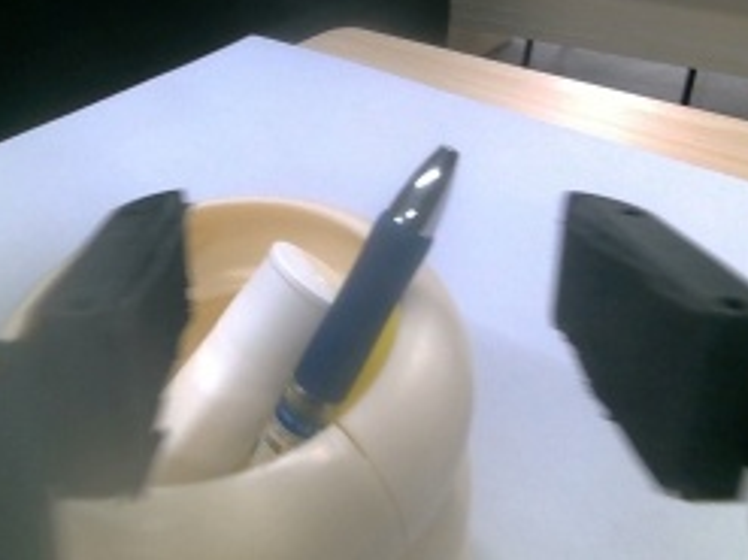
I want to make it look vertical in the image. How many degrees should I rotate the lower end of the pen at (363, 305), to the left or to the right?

turn it to the right by 29 deg

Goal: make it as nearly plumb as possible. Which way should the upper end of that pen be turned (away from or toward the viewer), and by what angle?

turn it toward the viewer by 16 deg

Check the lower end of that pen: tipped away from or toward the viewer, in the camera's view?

away from the viewer

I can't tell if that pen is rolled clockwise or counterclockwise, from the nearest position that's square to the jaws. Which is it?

clockwise

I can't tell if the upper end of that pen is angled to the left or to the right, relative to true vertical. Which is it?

to the right

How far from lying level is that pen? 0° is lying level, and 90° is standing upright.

53 deg

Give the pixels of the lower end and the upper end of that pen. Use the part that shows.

(269, 470) and (451, 148)

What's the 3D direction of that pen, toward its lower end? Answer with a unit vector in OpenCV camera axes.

x=-0.46, y=0.82, z=0.33

